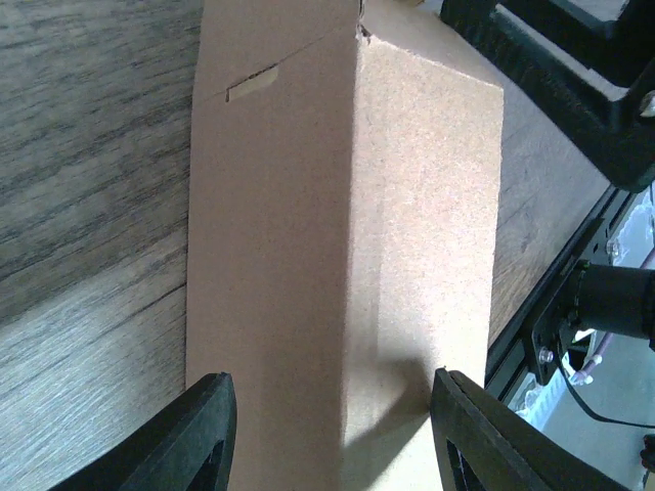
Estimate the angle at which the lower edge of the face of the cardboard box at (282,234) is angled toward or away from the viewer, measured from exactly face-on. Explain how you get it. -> Normal (right, down, forward): (-0.79, -0.01, -0.62)
Result: toward by 3 deg
